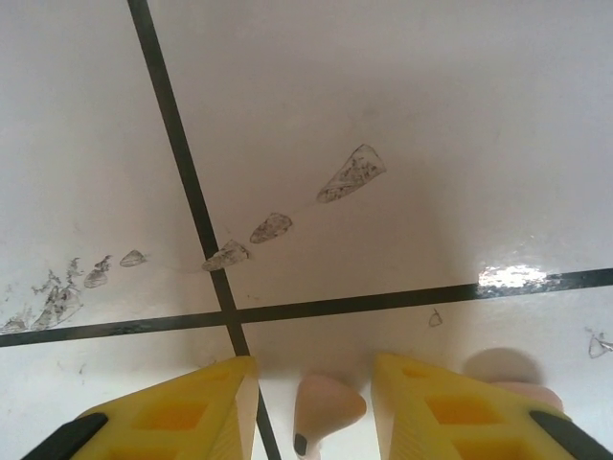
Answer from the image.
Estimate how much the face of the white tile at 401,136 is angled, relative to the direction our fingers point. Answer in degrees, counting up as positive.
7
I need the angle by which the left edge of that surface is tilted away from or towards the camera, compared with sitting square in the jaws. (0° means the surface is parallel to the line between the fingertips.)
Away by 8 degrees.
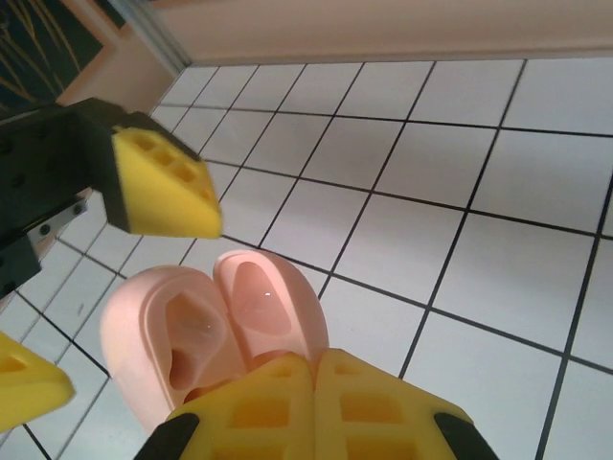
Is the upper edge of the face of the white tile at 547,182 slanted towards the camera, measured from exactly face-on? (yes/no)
No.
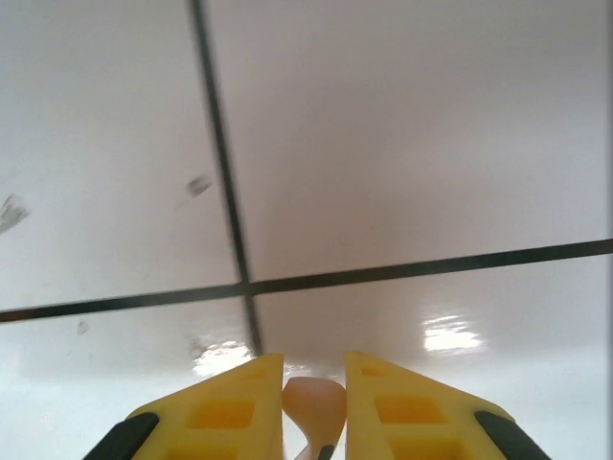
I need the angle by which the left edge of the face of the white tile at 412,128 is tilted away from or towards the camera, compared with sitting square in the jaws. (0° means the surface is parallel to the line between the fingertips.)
Away by 3 degrees.
